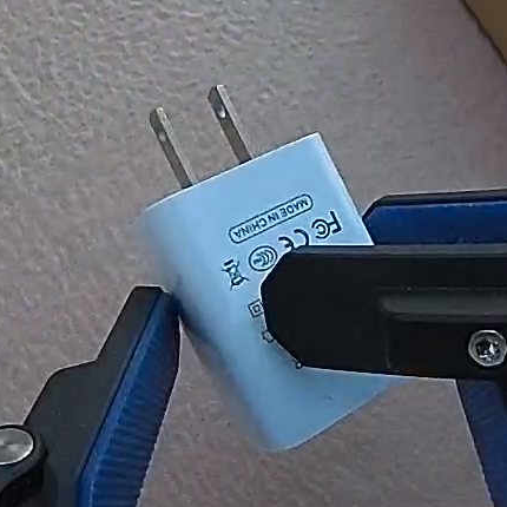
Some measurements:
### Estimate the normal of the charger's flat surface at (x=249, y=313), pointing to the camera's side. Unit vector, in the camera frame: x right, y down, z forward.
[0.24, -0.05, -0.97]

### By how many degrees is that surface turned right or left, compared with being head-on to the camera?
Right by 13°

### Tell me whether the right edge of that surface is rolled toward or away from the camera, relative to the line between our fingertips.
Away from the camera

